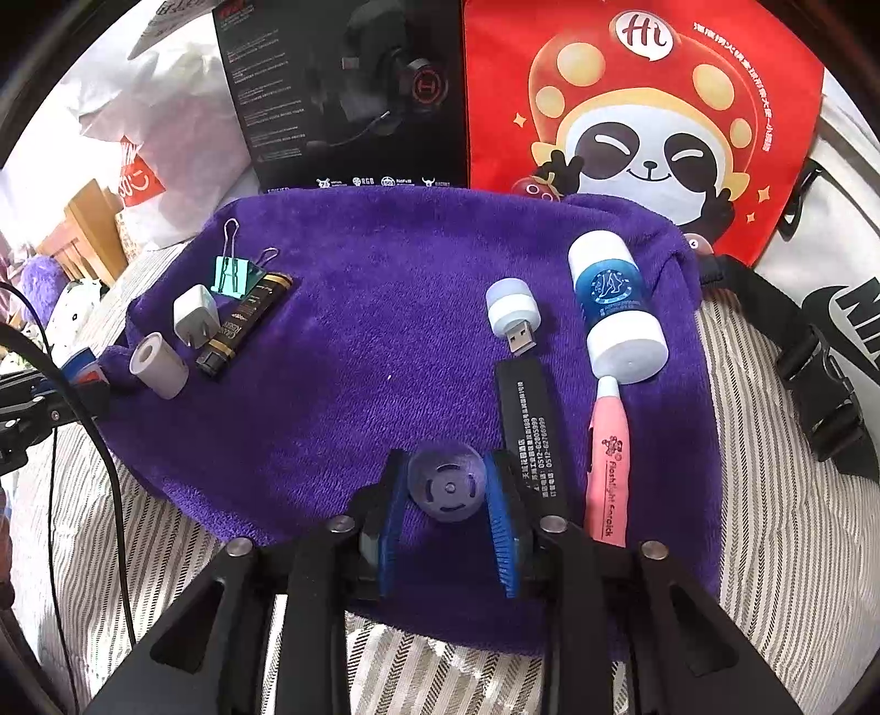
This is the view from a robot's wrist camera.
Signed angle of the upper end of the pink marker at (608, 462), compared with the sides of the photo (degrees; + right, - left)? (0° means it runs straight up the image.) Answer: 1
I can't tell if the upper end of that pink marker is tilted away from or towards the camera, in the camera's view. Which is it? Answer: Away from the camera
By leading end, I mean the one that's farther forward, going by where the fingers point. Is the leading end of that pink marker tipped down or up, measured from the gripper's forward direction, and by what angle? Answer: Up by 43°
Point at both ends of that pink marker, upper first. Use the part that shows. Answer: (606, 376) and (603, 547)
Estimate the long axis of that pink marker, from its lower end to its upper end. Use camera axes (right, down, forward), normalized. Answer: (0.21, -0.80, 0.56)
